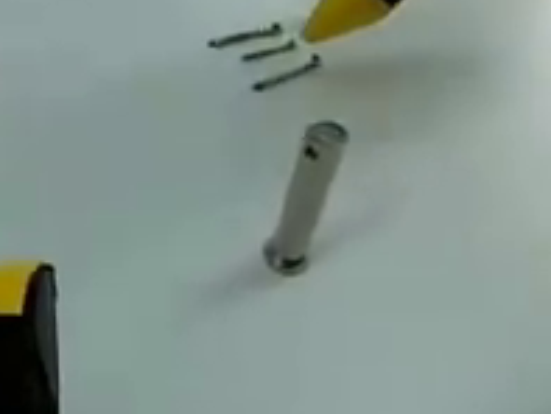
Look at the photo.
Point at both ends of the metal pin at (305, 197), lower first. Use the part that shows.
(280, 272) and (331, 121)

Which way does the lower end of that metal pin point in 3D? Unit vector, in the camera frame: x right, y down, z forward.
x=-0.20, y=0.67, z=0.71

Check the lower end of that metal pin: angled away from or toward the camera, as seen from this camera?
away

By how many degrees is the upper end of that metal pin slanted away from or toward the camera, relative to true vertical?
0°

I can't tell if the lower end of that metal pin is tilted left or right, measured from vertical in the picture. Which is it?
left

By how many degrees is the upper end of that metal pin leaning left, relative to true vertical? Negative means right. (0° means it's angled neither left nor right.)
0

